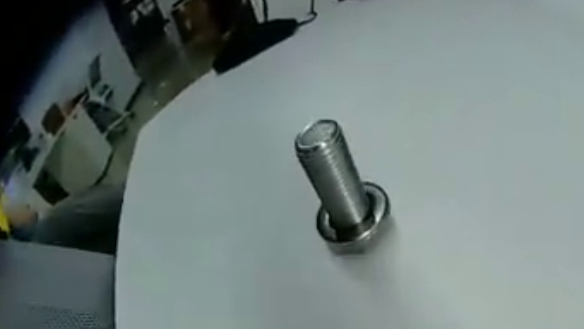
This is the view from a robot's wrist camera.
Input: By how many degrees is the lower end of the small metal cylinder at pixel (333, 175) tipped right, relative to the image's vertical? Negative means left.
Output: 23
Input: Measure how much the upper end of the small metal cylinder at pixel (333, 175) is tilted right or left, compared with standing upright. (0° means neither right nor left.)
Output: Right by 1°
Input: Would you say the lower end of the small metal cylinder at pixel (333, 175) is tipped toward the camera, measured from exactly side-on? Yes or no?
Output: No
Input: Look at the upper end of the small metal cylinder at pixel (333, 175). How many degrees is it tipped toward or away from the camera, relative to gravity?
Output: Away by 3°
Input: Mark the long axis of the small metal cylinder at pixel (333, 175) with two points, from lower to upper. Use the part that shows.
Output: (356, 227) and (312, 123)
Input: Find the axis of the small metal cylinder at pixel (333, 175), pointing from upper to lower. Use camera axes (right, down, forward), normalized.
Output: [0.41, 0.73, 0.55]
